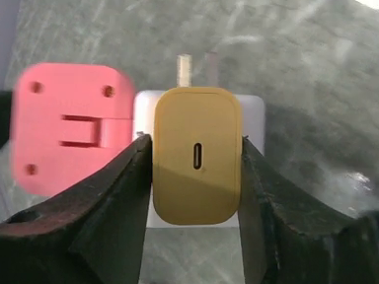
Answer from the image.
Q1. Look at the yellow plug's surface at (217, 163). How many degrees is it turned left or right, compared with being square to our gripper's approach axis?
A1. 2 degrees right.

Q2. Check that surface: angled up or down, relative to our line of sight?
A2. Down.

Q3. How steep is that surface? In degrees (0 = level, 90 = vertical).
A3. 49 degrees.

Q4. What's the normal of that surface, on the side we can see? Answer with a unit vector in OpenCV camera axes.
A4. [-0.04, 0.23, -0.97]

